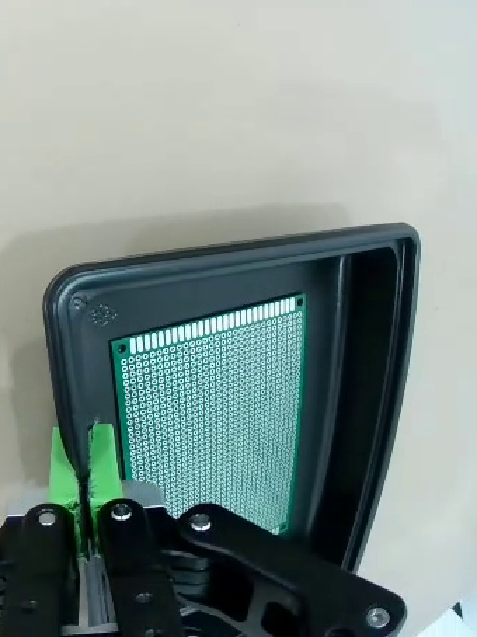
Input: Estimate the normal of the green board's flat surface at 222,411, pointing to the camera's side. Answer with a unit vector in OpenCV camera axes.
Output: (0.55, 0.28, -0.78)
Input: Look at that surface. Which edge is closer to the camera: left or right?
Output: the left edge
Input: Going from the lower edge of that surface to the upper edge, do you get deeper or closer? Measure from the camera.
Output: closer
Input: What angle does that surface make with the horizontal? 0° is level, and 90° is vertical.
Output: 2°
